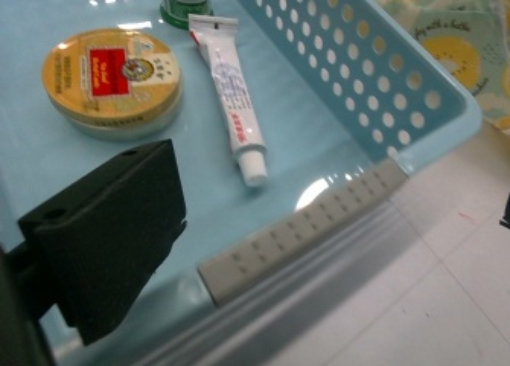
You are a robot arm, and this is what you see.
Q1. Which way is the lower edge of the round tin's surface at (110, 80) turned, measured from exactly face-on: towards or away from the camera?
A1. towards

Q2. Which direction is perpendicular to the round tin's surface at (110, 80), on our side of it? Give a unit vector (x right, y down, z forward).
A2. (0.07, -0.46, -0.88)

